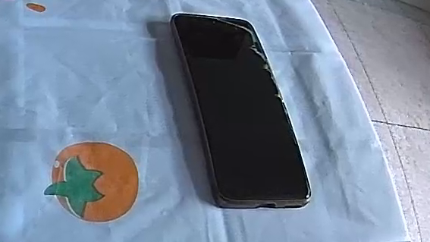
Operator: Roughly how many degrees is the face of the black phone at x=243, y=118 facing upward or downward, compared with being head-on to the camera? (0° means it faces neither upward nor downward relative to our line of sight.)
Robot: Upward by 39 degrees
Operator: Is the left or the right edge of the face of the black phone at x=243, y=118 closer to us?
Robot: The left edge
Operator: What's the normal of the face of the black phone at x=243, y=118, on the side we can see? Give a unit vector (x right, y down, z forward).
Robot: x=0.34, y=-0.58, z=-0.74
